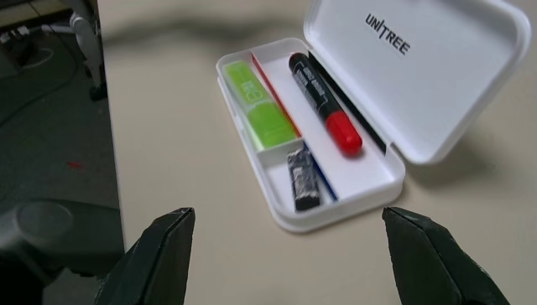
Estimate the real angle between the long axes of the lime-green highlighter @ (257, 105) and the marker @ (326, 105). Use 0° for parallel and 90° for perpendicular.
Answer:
5 degrees.
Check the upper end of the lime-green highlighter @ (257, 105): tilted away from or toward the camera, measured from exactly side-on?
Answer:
Away.
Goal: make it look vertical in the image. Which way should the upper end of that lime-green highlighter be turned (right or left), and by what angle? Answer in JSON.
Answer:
{"turn": "right", "degrees": 32}
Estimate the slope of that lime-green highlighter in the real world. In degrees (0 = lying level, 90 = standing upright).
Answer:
1 degree.
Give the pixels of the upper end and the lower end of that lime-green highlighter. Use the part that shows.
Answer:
(230, 61) and (282, 146)
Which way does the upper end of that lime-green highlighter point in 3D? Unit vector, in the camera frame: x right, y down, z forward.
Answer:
(-0.37, -0.64, 0.67)
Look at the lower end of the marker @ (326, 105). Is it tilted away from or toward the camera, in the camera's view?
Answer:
Toward.
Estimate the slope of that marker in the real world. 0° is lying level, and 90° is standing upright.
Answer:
1 degree.
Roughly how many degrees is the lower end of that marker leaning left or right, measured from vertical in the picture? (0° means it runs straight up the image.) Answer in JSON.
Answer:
{"direction": "right", "degrees": 33}
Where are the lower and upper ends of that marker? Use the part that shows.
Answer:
(357, 154) and (292, 54)
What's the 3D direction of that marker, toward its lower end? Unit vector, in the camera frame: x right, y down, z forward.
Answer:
(0.28, 0.67, -0.69)
